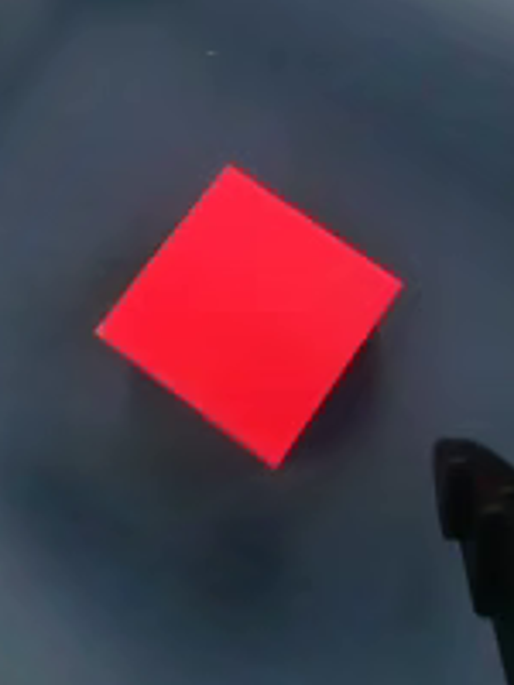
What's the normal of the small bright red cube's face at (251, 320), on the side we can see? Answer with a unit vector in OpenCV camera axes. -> x=-0.02, y=-0.15, z=-0.99
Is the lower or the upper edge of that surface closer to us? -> the lower edge
